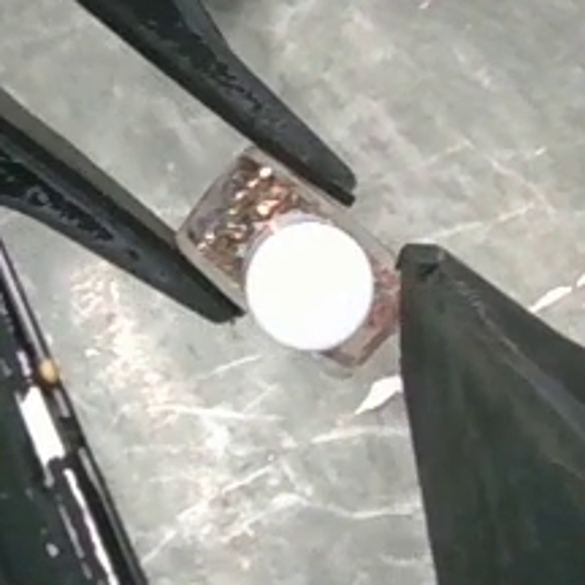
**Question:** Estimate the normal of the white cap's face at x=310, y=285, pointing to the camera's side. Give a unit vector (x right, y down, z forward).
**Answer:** [-0.08, 0.02, -1.00]

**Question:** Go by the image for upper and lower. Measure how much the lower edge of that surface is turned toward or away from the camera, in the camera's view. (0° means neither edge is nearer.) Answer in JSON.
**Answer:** {"direction": "away", "degrees": 1}

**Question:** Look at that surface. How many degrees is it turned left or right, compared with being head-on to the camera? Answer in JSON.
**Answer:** {"direction": "left", "degrees": 4}

